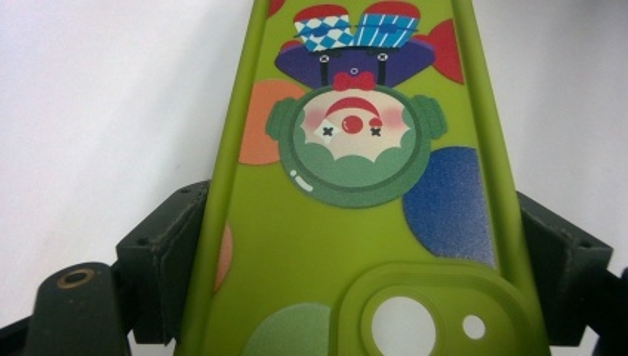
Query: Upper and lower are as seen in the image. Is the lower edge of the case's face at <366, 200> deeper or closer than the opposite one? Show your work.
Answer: Normal (right, down, forward): (-0.12, -0.42, -0.90)
Result: Closer
